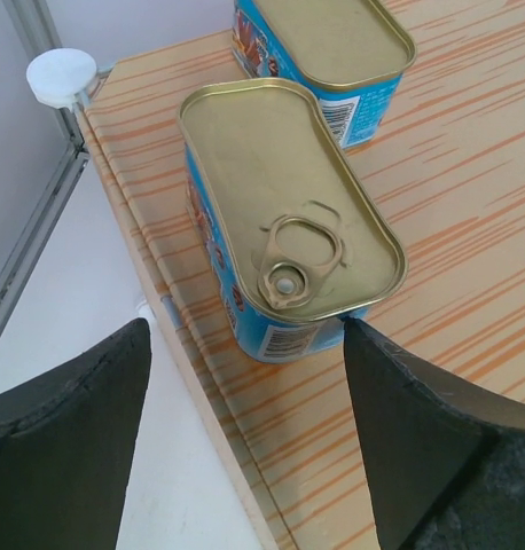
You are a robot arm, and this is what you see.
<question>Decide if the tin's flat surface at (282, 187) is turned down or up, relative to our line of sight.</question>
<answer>up</answer>
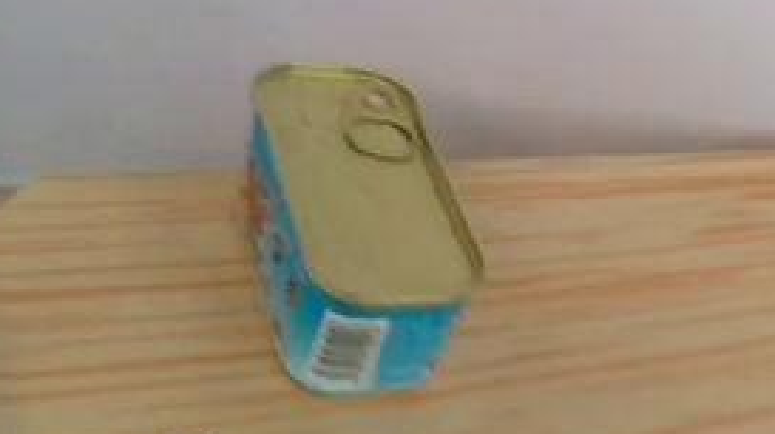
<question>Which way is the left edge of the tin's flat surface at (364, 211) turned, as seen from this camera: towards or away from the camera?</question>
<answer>towards the camera</answer>
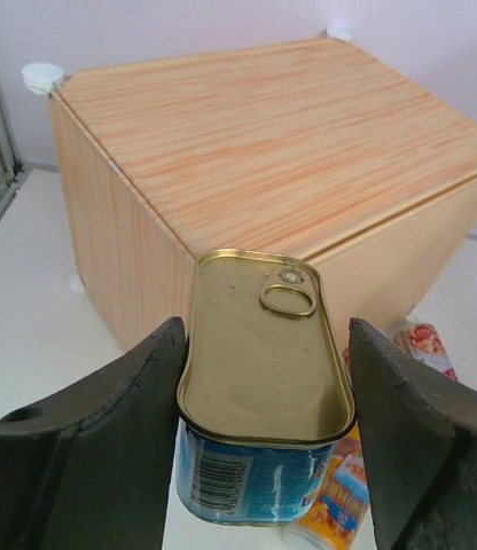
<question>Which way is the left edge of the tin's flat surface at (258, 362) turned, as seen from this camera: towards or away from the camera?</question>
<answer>towards the camera</answer>
